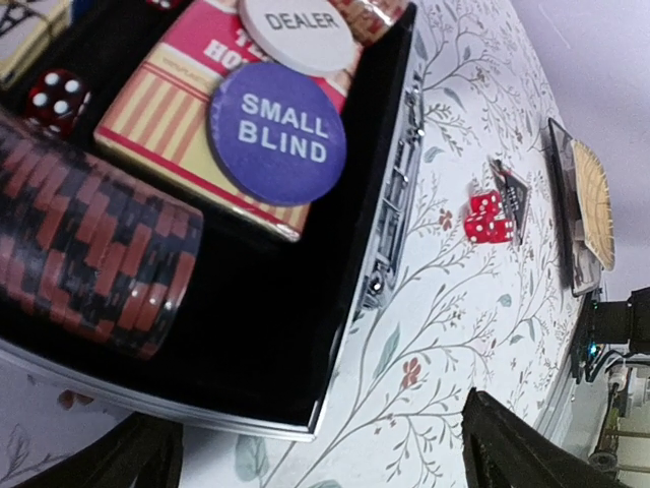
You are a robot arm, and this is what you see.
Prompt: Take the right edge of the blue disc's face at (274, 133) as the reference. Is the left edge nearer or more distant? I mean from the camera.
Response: Nearer

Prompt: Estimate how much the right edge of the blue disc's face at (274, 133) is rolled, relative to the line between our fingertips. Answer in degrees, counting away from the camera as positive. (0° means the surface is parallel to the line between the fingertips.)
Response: 35

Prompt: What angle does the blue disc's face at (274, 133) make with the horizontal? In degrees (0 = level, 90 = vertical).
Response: 1°

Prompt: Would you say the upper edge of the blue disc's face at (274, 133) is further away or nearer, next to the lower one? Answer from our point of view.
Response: Further away

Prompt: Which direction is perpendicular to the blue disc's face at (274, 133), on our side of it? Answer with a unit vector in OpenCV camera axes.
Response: x=0.58, y=-0.11, z=-0.81

